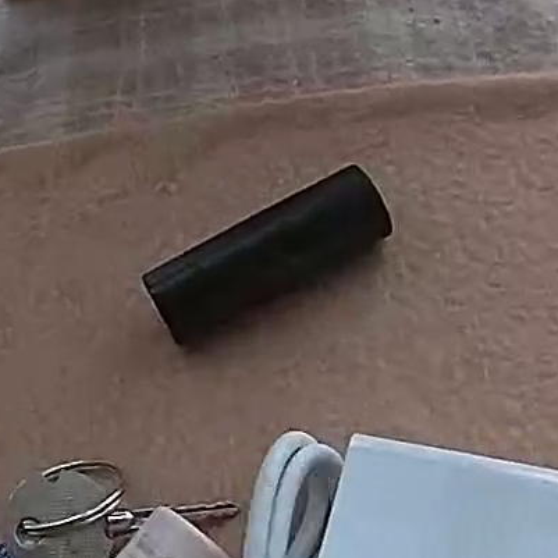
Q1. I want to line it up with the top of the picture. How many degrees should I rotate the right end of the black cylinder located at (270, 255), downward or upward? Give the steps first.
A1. Ends: right (381, 196); left (159, 314)
Result: turn it 28 degrees down

